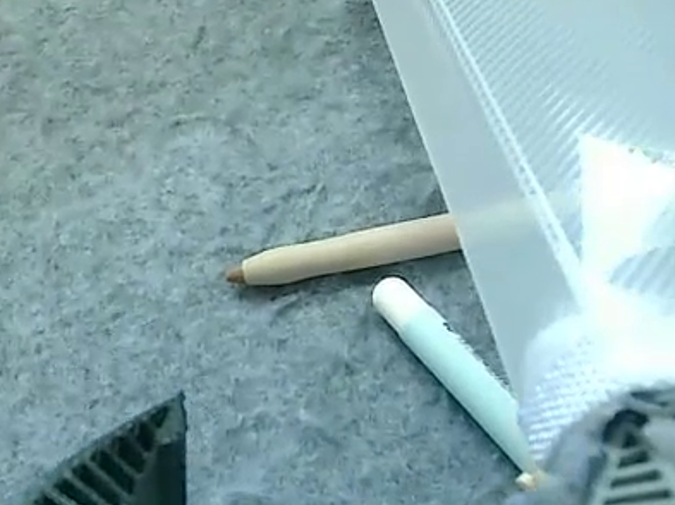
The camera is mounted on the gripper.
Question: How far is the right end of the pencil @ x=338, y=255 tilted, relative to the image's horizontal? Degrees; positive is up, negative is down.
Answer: 11

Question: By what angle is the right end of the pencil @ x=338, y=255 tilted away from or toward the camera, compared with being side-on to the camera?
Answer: 0°.

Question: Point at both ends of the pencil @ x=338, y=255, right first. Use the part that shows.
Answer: x=457, y=231 and x=226, y=277

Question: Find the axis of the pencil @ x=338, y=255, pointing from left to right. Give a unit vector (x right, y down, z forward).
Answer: (0.98, -0.19, -0.01)

